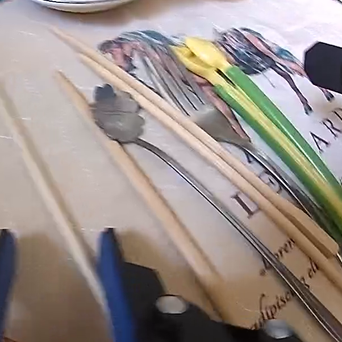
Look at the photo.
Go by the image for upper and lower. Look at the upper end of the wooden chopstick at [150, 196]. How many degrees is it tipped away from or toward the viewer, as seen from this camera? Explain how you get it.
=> Ends: upper [54, 73]; lower [239, 322]
Axis, lower to upper (right, down, forward): [-0.60, -0.73, 0.31]
Result: 21 deg away.
